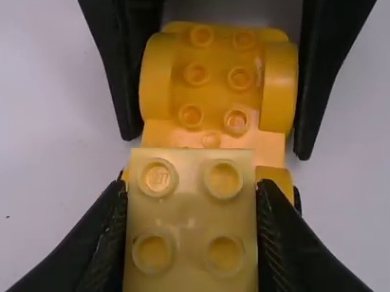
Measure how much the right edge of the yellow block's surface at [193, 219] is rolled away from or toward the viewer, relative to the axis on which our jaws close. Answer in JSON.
{"direction": "toward", "degrees": 5}
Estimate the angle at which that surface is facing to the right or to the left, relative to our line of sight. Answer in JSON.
{"direction": "left", "degrees": 4}
